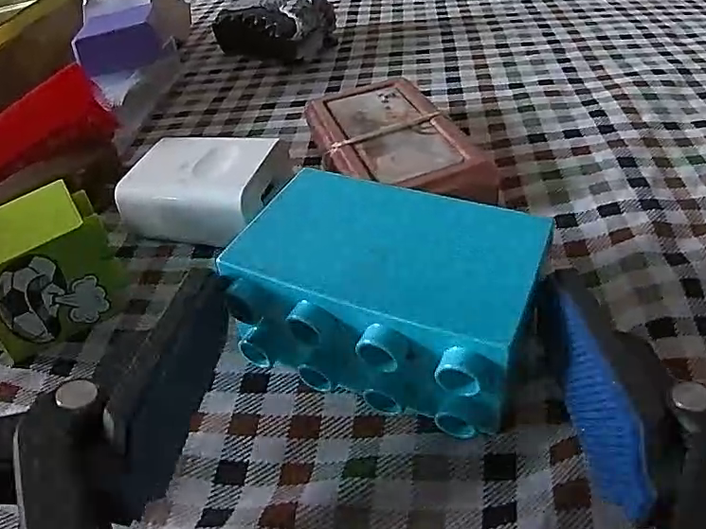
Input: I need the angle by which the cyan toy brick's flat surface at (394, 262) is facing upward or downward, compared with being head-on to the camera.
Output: Up by 45°
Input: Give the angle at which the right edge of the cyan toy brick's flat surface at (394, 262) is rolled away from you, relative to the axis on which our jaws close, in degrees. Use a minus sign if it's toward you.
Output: -3
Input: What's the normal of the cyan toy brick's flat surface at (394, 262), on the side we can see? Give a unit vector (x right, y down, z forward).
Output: x=-0.08, y=-0.70, z=-0.71
